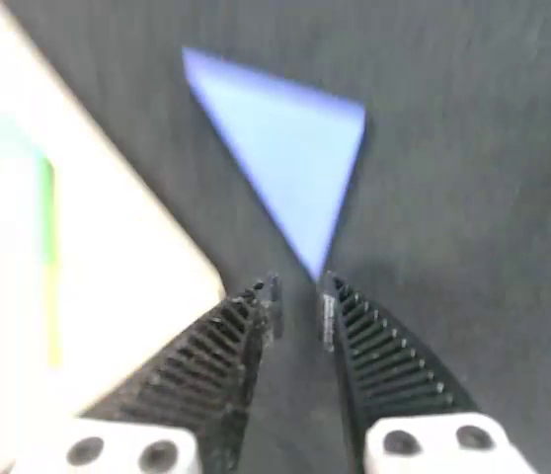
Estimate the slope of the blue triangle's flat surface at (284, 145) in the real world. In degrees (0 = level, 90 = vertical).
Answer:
0°
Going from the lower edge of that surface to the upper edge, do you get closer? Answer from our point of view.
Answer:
Yes
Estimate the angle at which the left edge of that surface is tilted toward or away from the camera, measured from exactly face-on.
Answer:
Toward the camera by 5°
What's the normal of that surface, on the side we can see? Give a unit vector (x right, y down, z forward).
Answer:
x=0.07, y=0.36, z=-0.93
